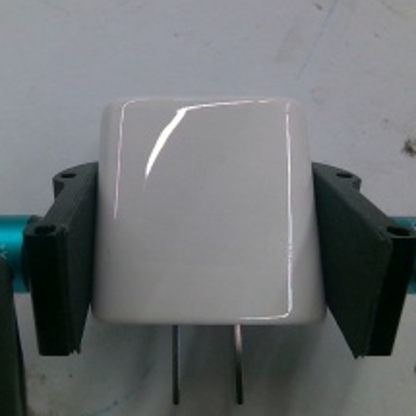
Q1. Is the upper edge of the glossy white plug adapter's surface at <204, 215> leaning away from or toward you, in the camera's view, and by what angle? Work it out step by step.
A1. Normal (right, down, forward): x=0.05, y=-0.23, z=-0.97
Result: away from me by 12 degrees

